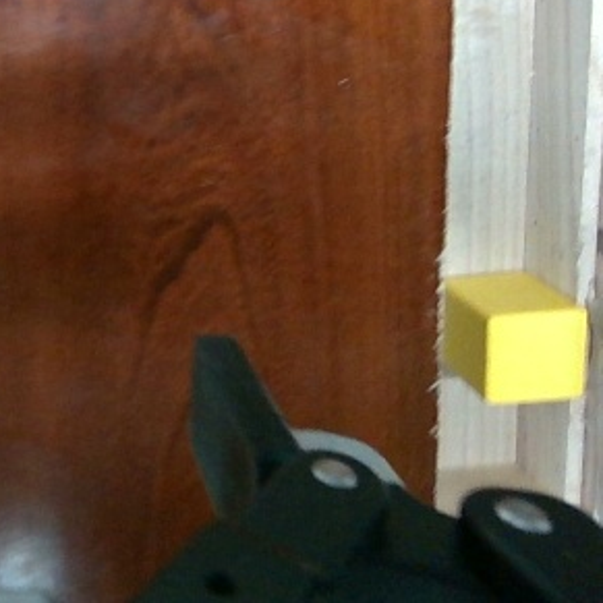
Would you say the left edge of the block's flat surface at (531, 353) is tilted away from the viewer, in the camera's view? no
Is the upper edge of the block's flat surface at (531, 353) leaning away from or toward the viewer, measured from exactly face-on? toward
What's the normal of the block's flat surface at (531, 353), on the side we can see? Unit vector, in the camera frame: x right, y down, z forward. [0.42, 0.35, -0.84]
